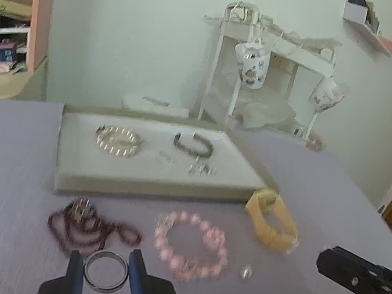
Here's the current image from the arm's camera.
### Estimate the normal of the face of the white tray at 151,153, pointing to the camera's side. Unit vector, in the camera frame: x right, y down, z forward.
(0.34, -0.83, -0.45)

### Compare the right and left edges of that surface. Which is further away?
right

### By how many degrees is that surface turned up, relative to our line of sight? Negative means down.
58

